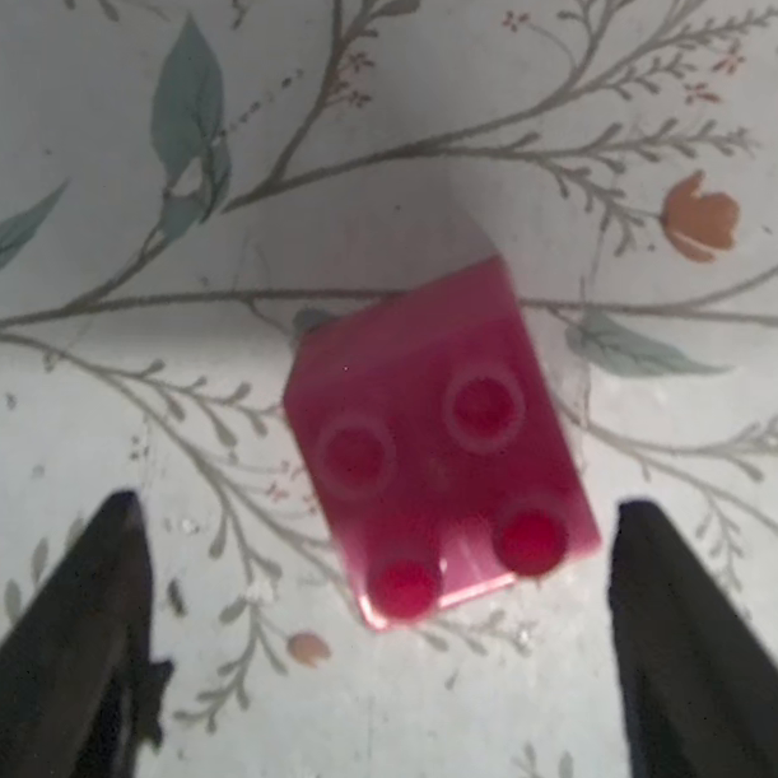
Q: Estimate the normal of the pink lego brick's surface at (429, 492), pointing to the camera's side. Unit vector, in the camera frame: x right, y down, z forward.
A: [-0.01, 0.37, -0.93]
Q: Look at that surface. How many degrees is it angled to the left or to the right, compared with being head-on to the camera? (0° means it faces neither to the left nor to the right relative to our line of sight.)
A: Right by 2°.
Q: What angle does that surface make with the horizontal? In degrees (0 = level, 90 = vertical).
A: 4°.
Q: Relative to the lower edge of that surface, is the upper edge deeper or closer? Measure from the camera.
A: Closer.
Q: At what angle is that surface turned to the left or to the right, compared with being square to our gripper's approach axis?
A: Right by 1°.
